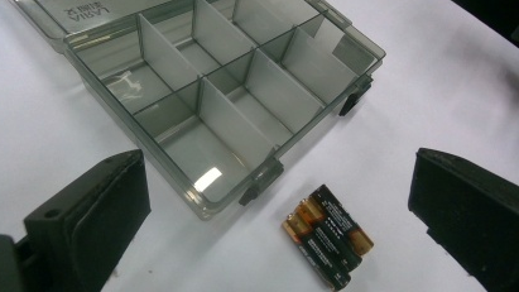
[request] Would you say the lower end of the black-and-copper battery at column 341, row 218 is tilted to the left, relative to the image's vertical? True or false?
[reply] false
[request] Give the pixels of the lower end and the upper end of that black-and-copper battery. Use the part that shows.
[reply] column 368, row 251 and column 317, row 189
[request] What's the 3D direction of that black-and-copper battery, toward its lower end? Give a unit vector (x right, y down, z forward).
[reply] (0.61, 0.76, -0.23)
